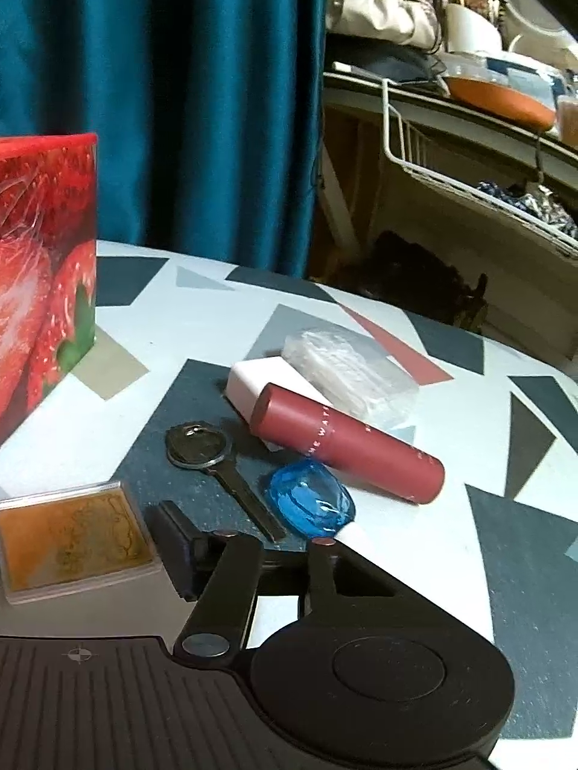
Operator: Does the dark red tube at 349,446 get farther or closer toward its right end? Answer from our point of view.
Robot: Farther.
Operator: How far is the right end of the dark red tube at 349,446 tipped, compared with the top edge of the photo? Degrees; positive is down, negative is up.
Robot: 24
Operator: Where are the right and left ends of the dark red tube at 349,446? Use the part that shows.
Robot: 441,488 and 254,407
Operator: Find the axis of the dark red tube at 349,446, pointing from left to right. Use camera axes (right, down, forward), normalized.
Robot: (0.89, 0.36, 0.29)
